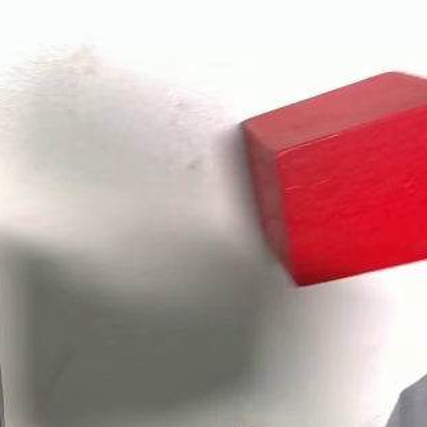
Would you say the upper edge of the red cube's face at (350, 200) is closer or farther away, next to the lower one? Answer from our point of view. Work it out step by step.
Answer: Normal (right, down, forward): x=0.14, y=0.32, z=-0.94
Result: Closer.
